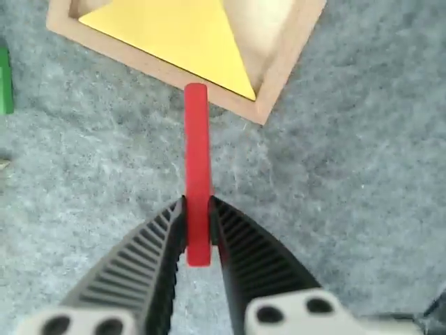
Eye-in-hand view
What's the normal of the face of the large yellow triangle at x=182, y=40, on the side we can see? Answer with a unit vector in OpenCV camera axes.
(-0.04, 0.36, -0.93)

